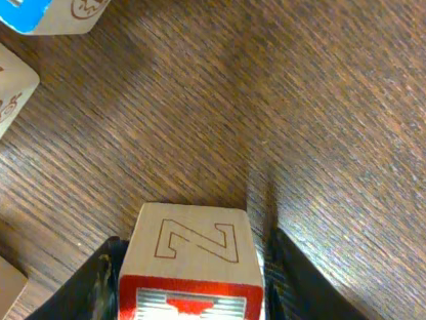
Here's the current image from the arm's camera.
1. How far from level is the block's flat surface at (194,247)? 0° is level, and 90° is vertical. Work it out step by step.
Normal (right, down, forward): (0.10, -0.91, -0.39)
Up: (0.02, 0.36, -0.93)
Result: 87°.
